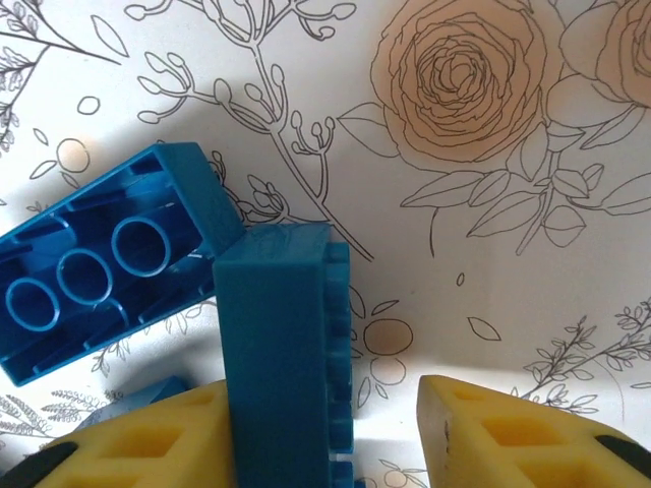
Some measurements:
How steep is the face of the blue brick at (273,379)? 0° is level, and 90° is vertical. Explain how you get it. Normal (right, down, forward): x=-0.07, y=0.25, z=-0.97
Up: x=-0.12, y=0.26, z=-0.96
Result: 3 deg
